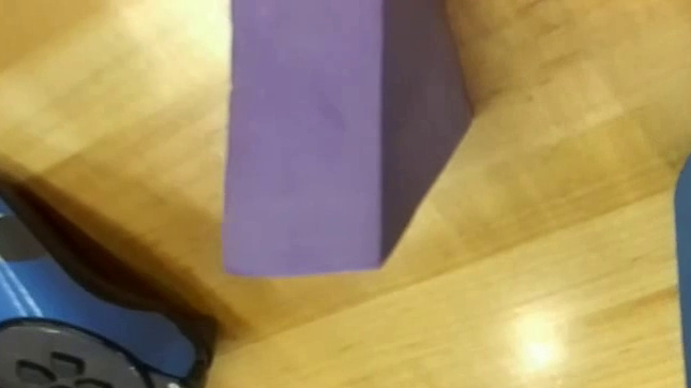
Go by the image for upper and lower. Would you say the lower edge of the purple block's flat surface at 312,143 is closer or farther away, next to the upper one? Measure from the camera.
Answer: Closer.
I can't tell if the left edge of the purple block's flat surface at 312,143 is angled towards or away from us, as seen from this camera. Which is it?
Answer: Away from us.
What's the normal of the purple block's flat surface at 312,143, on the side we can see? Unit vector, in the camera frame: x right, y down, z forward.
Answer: [-0.41, -0.26, -0.87]
